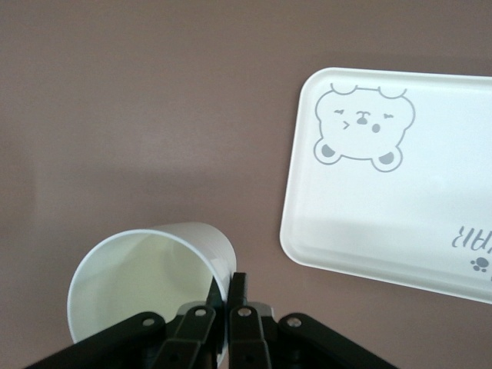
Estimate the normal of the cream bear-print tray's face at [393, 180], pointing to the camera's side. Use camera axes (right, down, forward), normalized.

x=-0.24, y=0.04, z=-0.97

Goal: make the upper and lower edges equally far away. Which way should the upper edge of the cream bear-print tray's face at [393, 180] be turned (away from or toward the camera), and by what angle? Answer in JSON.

{"turn": "away", "degrees": 2}

